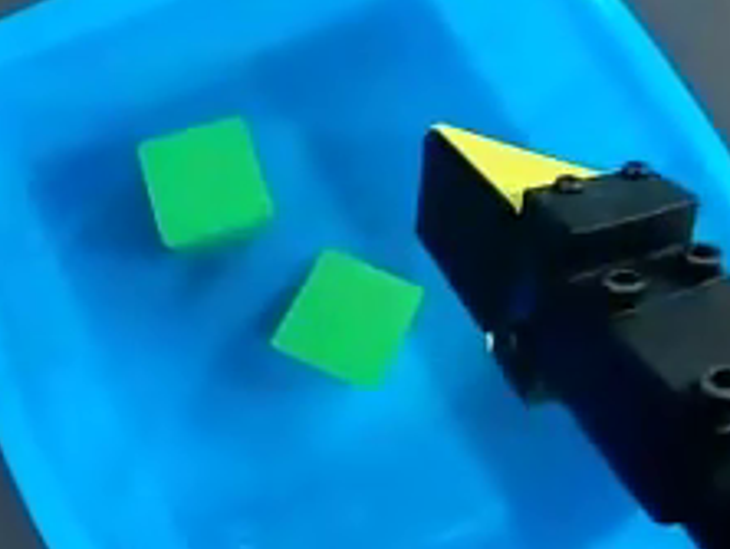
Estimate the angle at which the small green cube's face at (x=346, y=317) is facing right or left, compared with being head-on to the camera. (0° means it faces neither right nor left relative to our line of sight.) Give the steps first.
Normal (right, down, forward): [0.16, -0.12, -0.98]
Result: right by 8°

